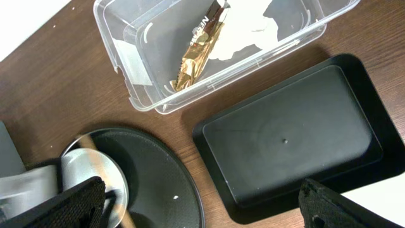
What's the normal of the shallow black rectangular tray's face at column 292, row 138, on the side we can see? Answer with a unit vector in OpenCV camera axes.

[-0.25, 0.06, -0.97]

